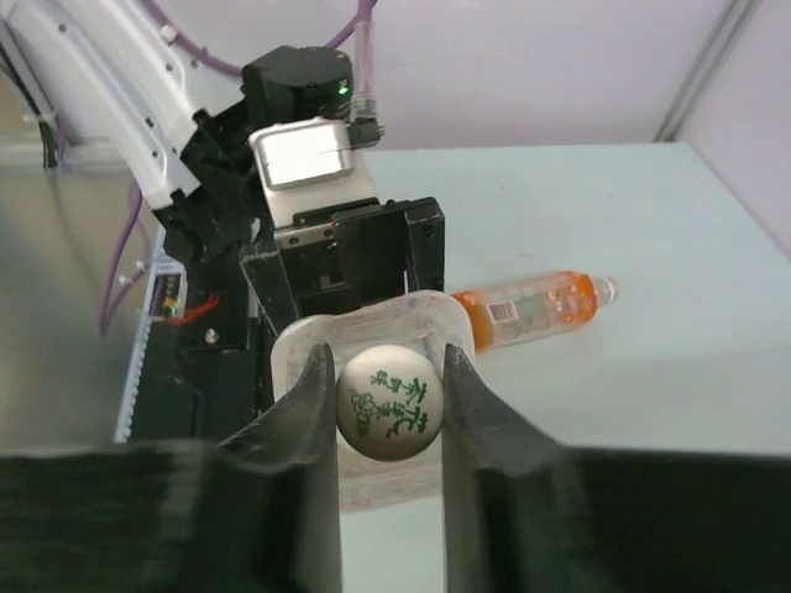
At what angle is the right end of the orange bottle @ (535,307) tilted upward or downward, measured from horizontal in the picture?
Up by 14°

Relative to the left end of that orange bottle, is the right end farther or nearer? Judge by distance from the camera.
Farther

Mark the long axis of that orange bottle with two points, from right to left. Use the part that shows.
(616,287) and (460,326)

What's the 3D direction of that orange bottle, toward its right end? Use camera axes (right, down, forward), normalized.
[0.95, -0.21, 0.24]

